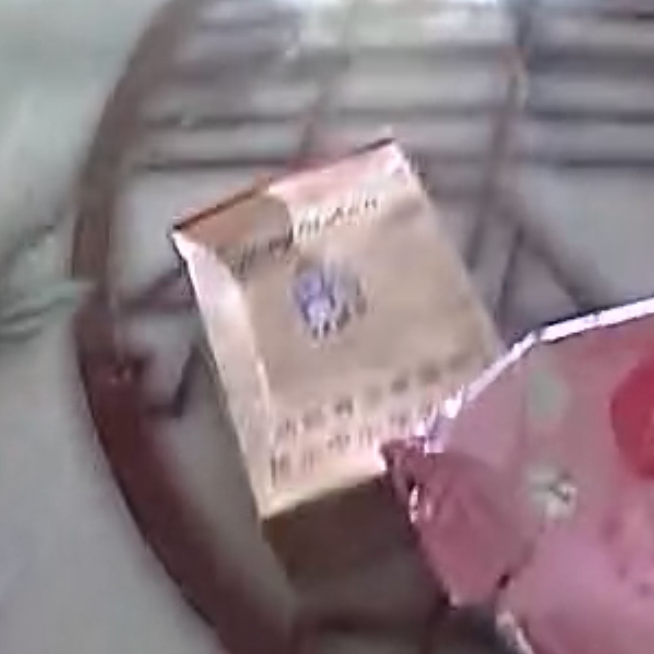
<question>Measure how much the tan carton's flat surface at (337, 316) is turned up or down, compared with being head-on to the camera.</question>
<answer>Up by 40°</answer>
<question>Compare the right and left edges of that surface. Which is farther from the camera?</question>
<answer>Left</answer>
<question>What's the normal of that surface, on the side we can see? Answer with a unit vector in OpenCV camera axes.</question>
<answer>[-0.26, -0.62, -0.74]</answer>
